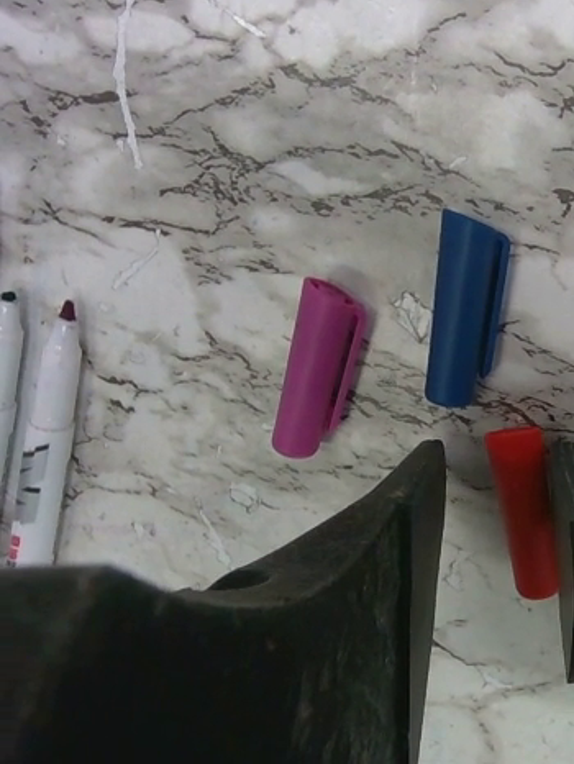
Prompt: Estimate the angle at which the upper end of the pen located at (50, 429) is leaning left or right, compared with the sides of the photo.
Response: Right by 9°

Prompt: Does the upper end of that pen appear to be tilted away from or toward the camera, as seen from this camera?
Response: Toward

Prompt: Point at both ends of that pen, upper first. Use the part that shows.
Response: (71, 301) and (29, 565)

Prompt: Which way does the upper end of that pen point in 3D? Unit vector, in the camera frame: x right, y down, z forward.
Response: (0.22, -0.90, -0.37)

